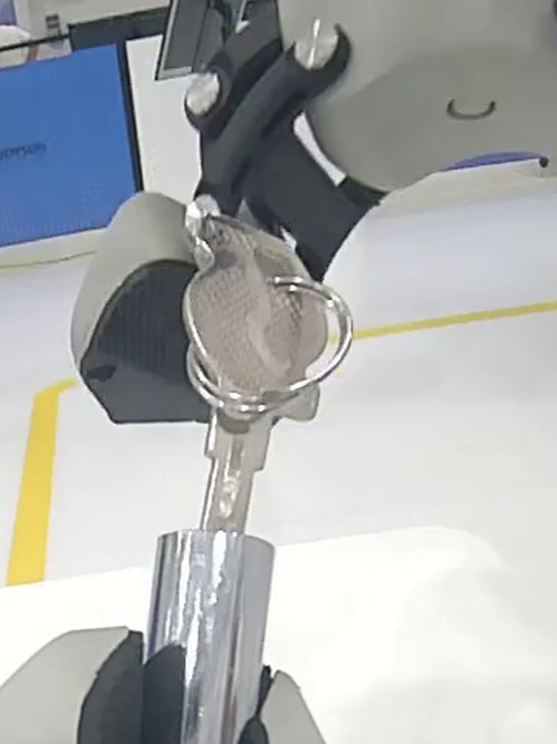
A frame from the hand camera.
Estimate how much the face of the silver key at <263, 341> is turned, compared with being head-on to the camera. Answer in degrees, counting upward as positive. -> 27
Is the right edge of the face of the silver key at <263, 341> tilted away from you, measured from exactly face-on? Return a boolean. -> True
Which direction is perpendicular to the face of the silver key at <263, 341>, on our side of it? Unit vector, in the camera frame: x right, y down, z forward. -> [0.23, -0.41, -0.88]
